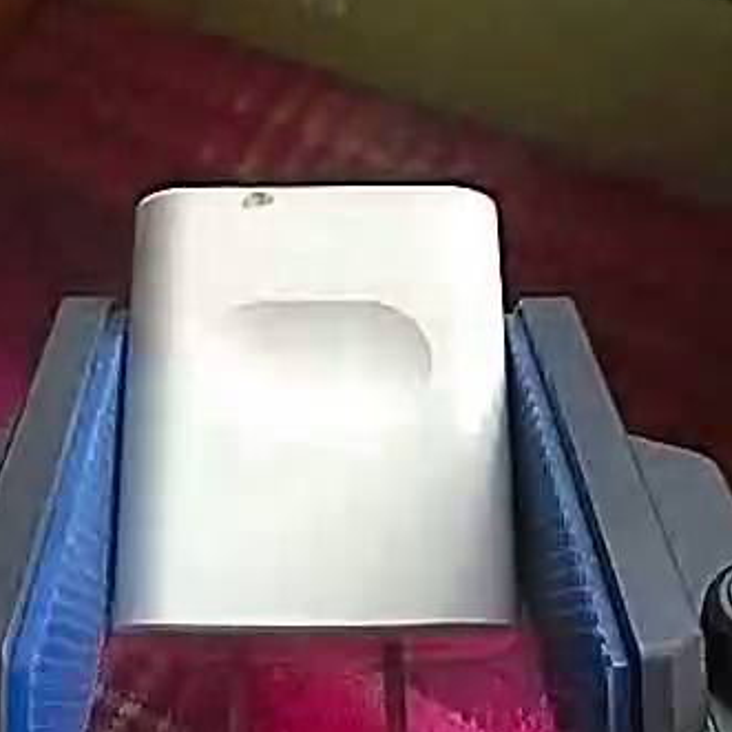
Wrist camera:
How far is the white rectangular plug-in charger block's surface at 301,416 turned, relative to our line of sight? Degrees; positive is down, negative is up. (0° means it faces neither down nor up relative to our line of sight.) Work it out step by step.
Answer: Normal (right, down, forward): (0.02, -0.33, -0.94)
Result: -17
